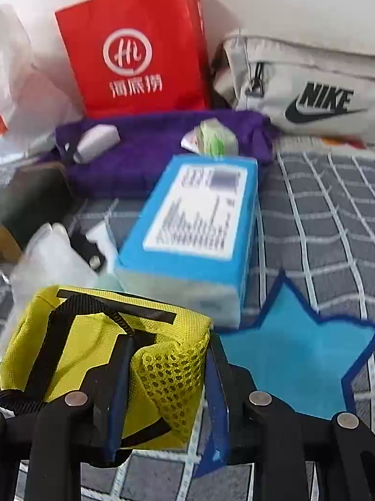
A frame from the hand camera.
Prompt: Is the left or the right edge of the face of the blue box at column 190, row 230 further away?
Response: The left edge

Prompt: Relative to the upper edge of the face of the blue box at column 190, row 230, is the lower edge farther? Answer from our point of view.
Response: No

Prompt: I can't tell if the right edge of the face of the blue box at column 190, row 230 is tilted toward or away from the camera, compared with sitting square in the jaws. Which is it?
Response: Toward the camera

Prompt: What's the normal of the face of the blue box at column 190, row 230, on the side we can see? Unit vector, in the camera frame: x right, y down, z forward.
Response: x=-0.10, y=-0.67, z=-0.74

